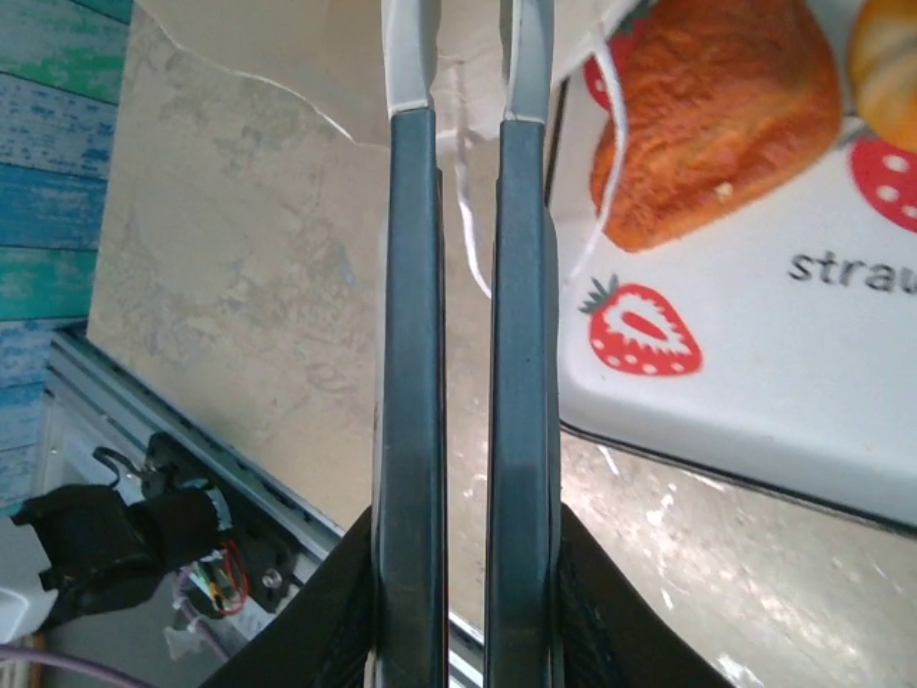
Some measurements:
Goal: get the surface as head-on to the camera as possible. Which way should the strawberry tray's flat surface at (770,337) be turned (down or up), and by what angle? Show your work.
Normal (right, down, forward): [-0.51, 0.06, -0.86]
Result: Turn it 3 degrees up.

